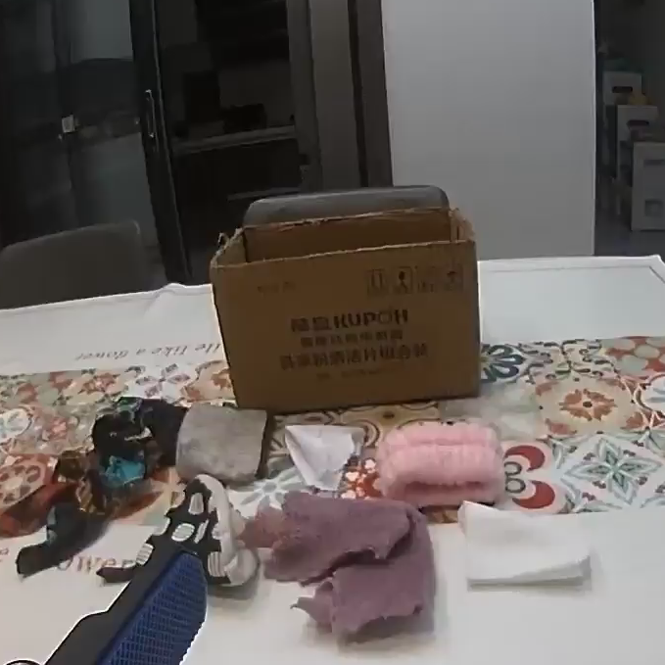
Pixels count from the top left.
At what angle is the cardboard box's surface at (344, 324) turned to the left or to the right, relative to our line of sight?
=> To the left by 3°
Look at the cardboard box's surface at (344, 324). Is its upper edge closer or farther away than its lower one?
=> Closer
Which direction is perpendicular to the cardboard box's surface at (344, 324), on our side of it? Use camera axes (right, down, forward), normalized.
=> x=-0.07, y=0.42, z=-0.91
